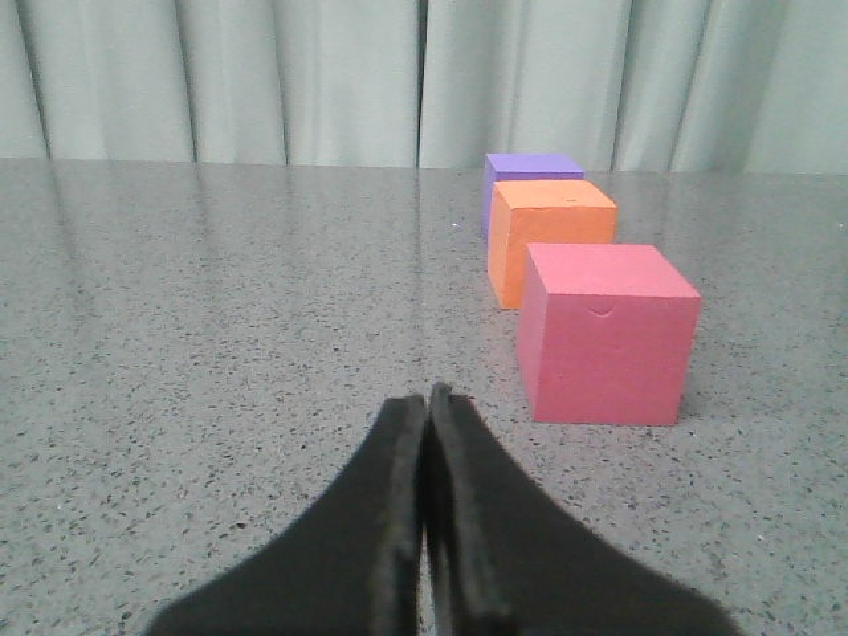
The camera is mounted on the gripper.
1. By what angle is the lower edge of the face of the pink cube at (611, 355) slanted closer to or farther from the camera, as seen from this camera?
Farther from the camera by 30 degrees.
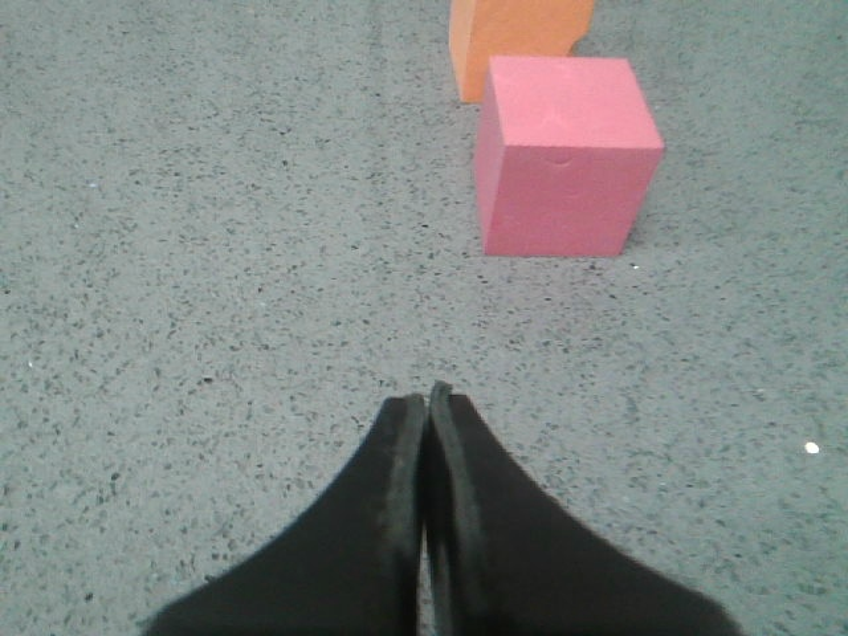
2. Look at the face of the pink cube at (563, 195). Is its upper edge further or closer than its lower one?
Closer.
